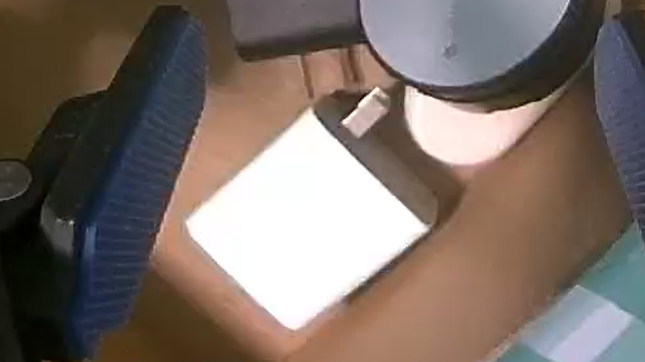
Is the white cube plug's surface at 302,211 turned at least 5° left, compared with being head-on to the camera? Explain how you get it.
Normal (right, down, forward): x=-0.29, y=0.22, z=-0.93
Result: yes
